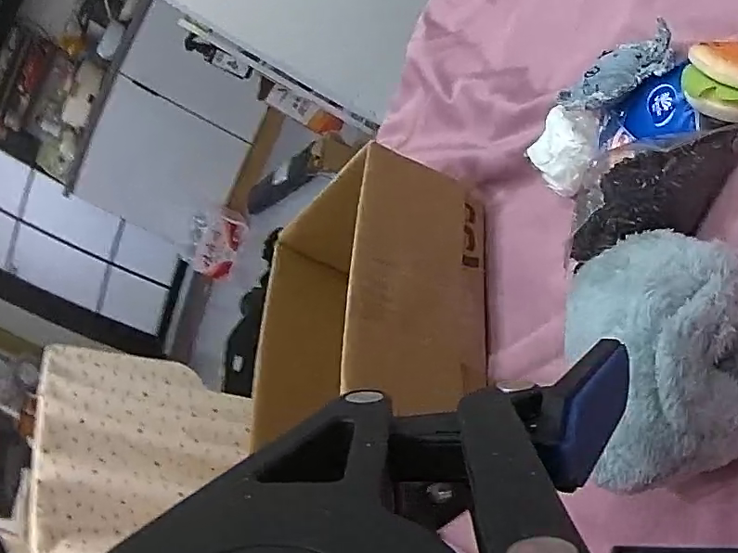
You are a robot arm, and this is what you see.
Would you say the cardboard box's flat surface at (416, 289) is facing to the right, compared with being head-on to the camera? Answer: yes
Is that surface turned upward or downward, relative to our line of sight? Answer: upward
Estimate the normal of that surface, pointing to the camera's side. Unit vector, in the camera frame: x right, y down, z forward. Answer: [0.46, -0.42, -0.78]
